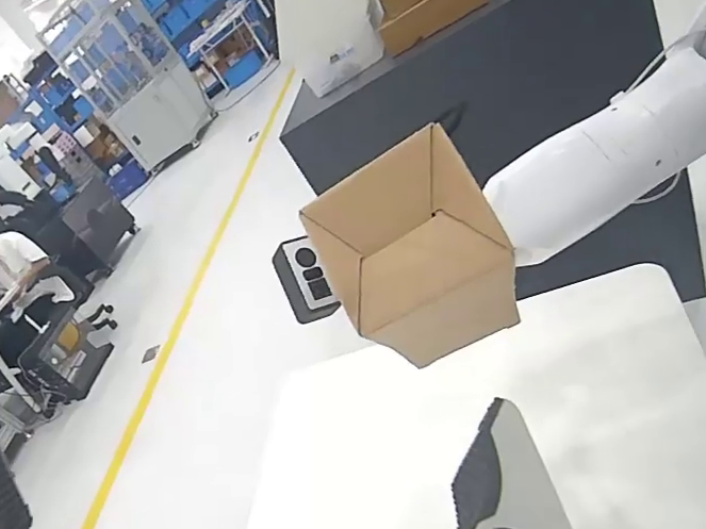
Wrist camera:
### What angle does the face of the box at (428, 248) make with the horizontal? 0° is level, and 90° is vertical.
36°

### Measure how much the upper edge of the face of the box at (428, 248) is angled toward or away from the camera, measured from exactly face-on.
Away by 20°

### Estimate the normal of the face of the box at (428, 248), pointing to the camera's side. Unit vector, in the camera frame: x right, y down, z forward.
(-0.26, -0.31, -0.91)

